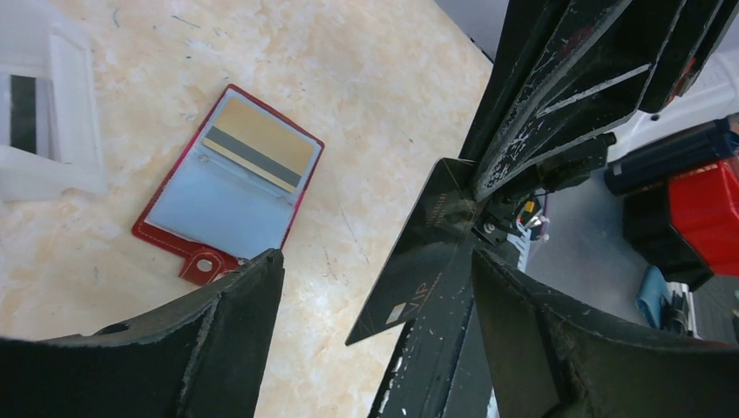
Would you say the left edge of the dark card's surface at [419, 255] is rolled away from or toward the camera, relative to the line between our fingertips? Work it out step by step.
Normal (right, down, forward): (0.59, 0.54, -0.60)
Line between the fingertips: (1.00, 0.00, -0.02)
Result: Toward the camera.
